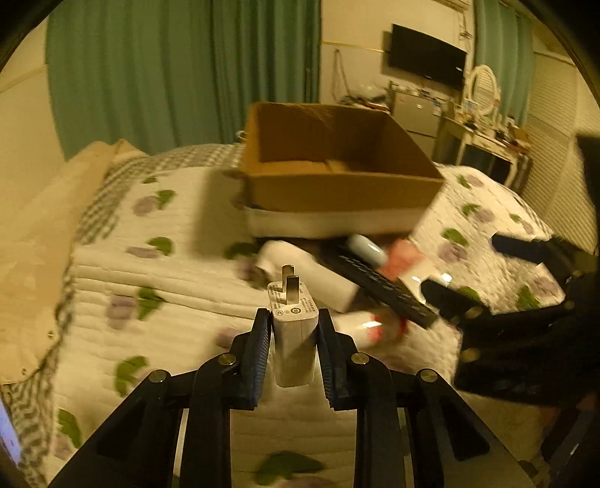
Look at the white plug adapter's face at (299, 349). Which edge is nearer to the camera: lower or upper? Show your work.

Normal (right, down, forward): x=0.16, y=0.34, z=-0.93
Result: The upper edge

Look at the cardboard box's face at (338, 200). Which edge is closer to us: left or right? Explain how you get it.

Normal (right, down, forward): x=0.18, y=0.76, z=-0.62
Result: The left edge

